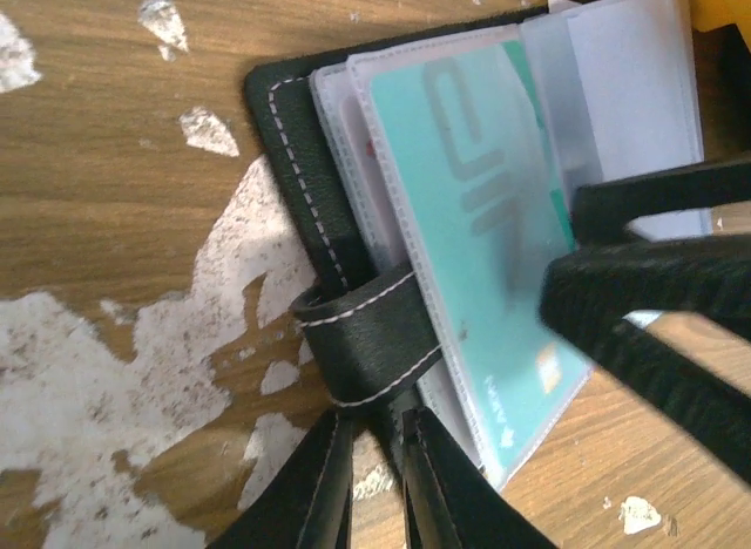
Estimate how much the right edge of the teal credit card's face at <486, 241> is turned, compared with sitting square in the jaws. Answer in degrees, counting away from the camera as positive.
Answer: 40
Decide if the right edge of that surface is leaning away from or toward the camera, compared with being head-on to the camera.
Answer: Away from the camera
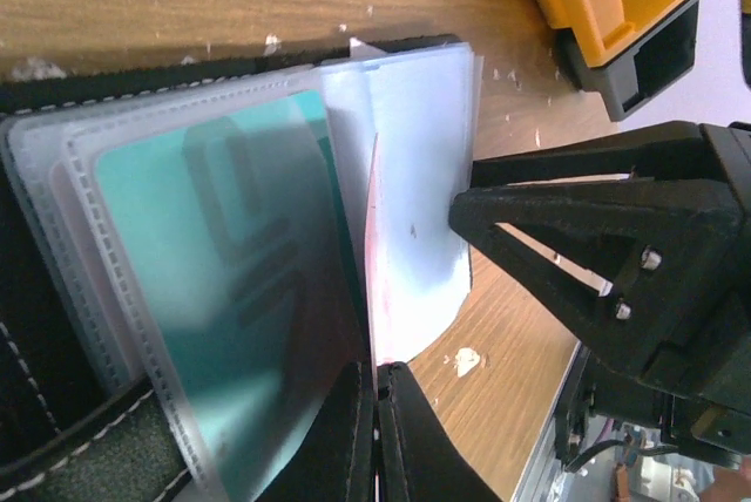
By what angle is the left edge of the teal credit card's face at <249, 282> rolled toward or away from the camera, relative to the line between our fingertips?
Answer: 59° toward the camera
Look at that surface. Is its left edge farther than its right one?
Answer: No
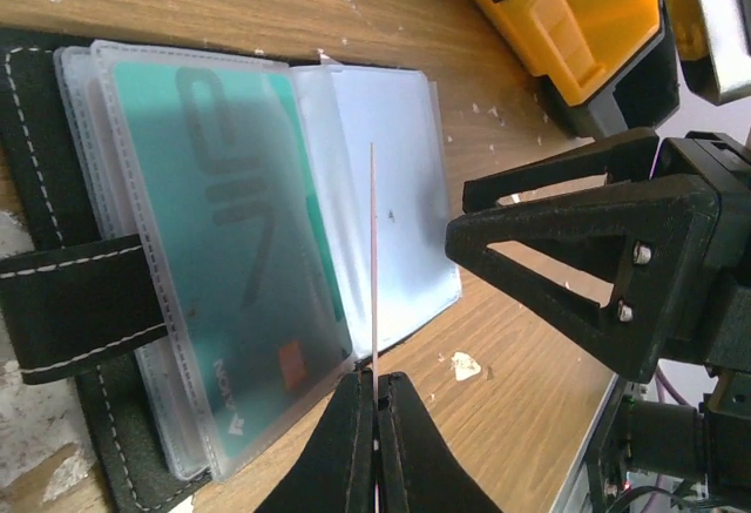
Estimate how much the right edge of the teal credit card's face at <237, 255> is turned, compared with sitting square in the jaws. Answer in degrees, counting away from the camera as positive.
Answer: 57
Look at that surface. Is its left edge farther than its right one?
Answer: No
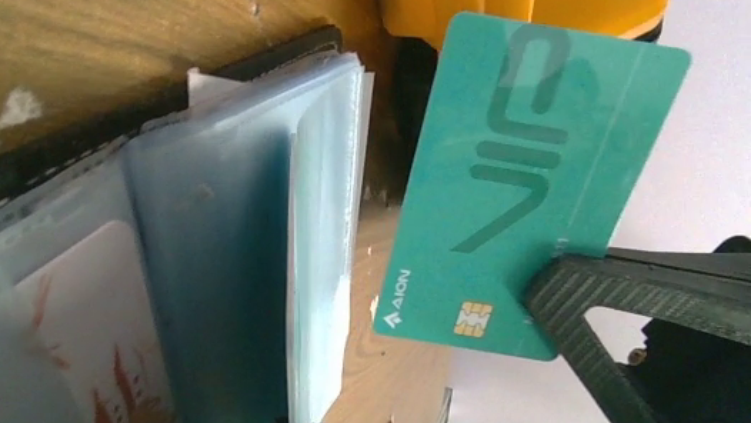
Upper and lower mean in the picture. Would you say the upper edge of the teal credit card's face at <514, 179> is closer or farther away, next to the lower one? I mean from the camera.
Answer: Closer
